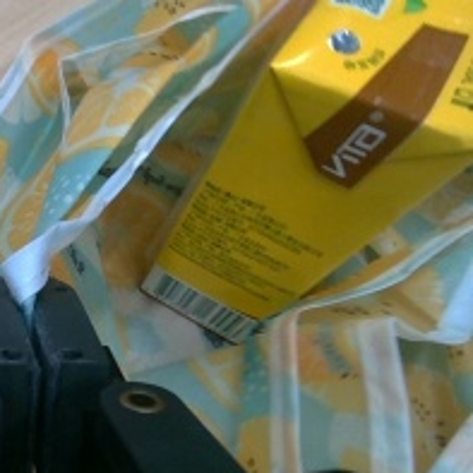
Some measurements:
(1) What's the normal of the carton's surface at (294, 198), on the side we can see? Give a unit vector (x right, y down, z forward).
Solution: x=-0.34, y=0.69, z=-0.64
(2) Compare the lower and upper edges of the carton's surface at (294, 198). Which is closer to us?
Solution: upper
